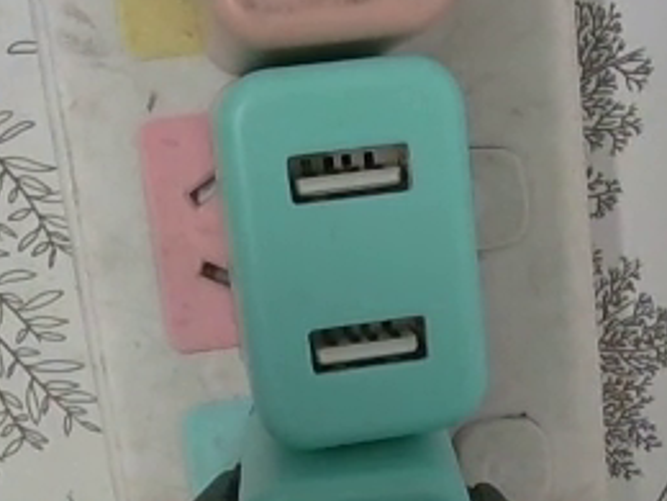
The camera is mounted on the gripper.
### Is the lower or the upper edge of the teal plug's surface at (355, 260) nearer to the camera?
Upper

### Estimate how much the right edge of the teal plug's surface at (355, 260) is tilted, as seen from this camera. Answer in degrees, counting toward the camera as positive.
1

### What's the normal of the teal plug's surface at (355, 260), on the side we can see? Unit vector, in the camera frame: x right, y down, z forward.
x=-0.05, y=0.18, z=-0.98

